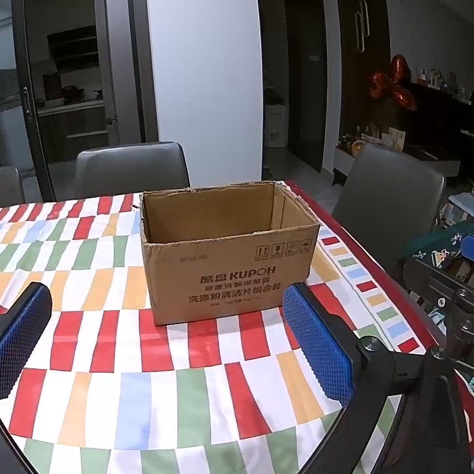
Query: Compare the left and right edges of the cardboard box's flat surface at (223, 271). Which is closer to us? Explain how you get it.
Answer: Normal (right, down, forward): x=0.27, y=0.56, z=-0.78
Result: Left.
